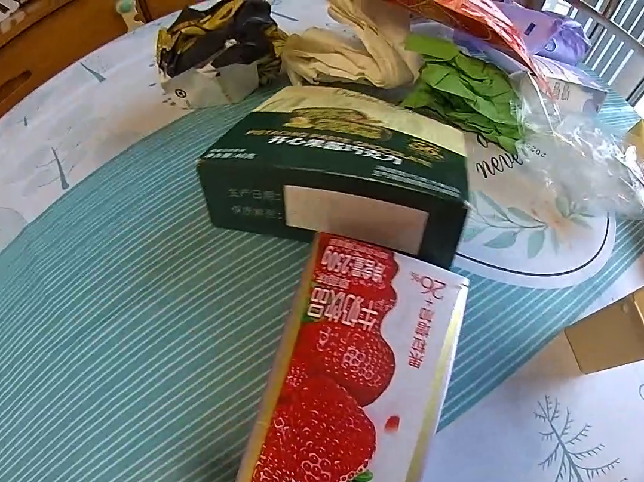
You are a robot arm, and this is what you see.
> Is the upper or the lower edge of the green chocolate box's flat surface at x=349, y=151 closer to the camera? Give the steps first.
Normal (right, down, forward): x=0.04, y=-0.71, z=-0.70
Result: Lower
